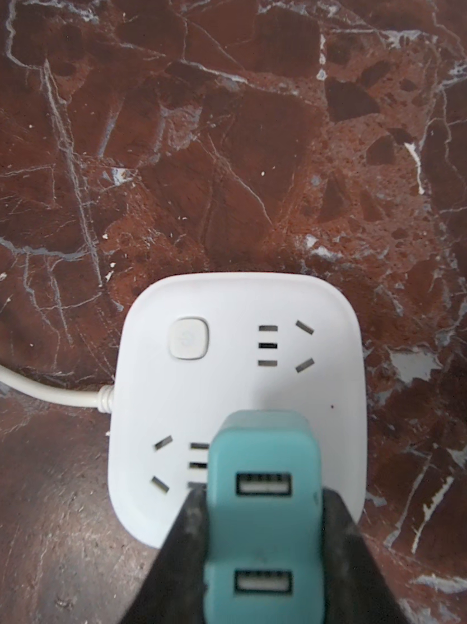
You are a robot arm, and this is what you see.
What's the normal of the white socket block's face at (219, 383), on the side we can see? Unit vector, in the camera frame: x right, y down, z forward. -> [-0.16, -0.19, -0.97]
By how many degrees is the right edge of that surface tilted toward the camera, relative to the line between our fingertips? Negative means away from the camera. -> 6
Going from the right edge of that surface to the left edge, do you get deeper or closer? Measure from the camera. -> deeper
